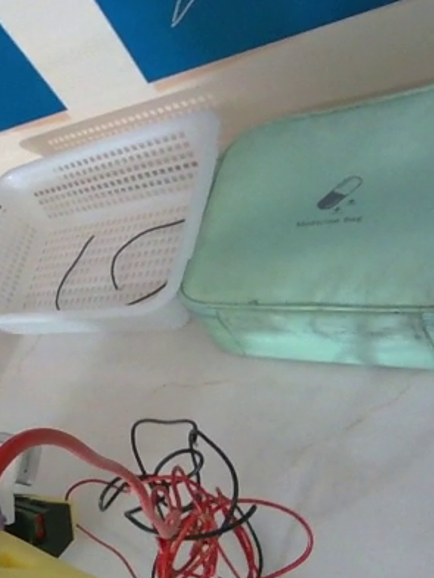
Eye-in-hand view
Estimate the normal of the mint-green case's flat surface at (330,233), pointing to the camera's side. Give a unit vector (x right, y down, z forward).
(-0.36, -0.55, -0.76)
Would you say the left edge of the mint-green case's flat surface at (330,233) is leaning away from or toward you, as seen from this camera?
Away from me
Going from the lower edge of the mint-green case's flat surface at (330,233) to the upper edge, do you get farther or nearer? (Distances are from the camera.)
Farther
